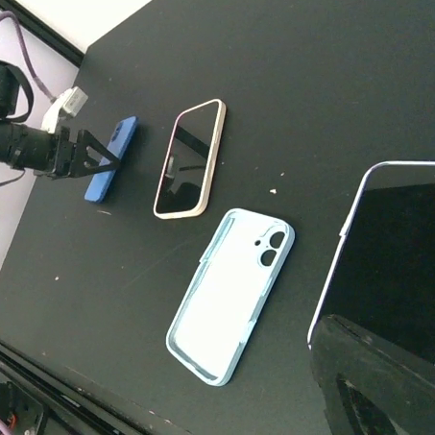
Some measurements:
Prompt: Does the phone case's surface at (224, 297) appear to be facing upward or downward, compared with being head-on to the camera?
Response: up

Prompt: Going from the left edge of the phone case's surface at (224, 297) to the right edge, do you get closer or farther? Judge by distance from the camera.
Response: closer

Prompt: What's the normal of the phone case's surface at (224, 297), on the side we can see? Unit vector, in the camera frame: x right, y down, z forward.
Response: [-0.59, -0.38, -0.71]

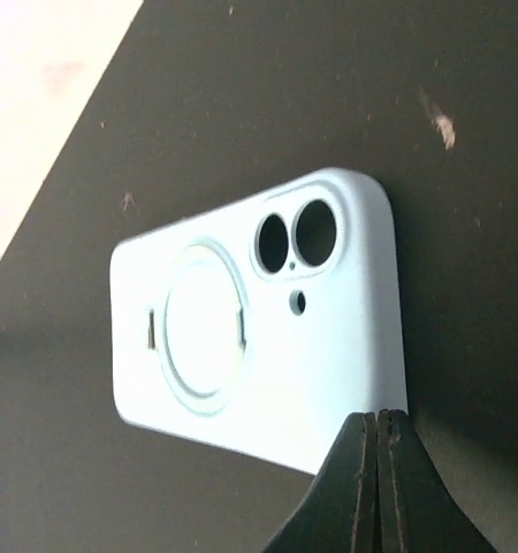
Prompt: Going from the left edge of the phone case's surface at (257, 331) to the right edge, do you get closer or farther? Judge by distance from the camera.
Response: closer

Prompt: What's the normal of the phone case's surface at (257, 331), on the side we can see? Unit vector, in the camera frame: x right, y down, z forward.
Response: [-0.81, -0.02, -0.58]

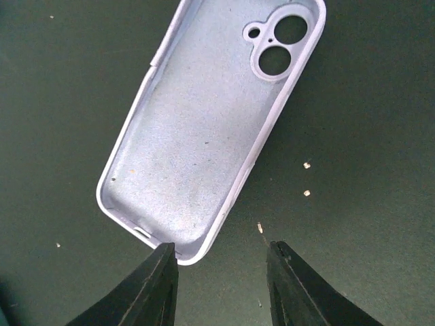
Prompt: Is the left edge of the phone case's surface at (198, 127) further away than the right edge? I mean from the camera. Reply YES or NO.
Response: YES

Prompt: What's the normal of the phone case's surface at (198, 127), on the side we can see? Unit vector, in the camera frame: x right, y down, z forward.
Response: [-0.26, -0.02, -0.96]

